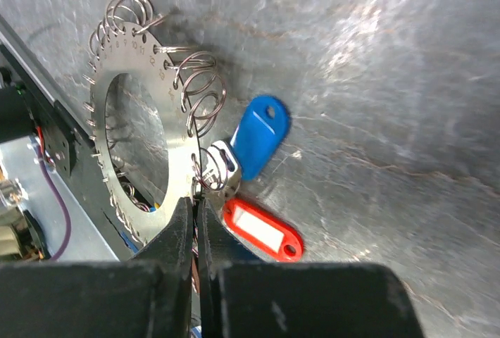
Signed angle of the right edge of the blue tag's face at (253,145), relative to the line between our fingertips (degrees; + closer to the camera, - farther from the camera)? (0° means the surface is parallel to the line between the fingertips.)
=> 46
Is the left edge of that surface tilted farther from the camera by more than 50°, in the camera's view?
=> no
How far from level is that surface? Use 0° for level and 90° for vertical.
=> 1°
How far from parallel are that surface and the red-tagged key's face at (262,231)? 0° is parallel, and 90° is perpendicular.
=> 3°
